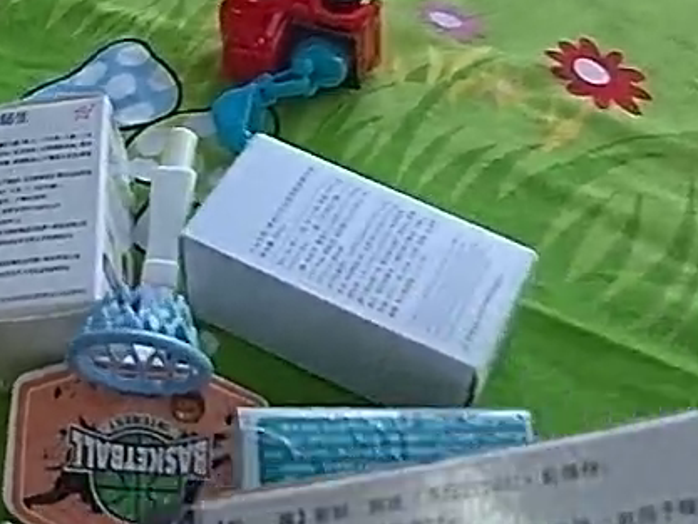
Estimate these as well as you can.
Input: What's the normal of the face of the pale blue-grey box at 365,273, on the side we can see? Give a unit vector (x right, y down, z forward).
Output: [0.06, -0.59, -0.81]
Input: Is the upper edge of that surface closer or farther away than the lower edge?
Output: Farther away
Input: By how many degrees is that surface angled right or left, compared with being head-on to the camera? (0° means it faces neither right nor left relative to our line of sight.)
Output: Right by 5 degrees
